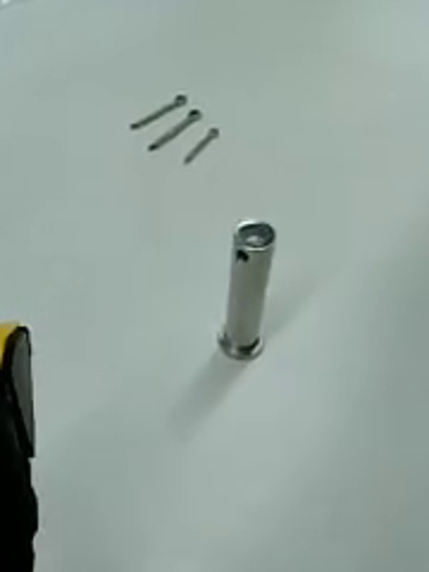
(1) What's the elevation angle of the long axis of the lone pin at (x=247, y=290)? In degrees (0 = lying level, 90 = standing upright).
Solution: 89°
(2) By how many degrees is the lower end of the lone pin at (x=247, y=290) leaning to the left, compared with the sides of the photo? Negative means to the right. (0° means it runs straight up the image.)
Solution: 8
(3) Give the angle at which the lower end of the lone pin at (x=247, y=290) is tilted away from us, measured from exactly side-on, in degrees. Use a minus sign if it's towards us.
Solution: 51
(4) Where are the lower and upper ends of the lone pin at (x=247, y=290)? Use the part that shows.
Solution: (x=238, y=359) and (x=257, y=221)
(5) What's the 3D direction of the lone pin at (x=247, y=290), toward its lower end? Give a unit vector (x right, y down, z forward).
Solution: [-0.05, 0.65, 0.76]
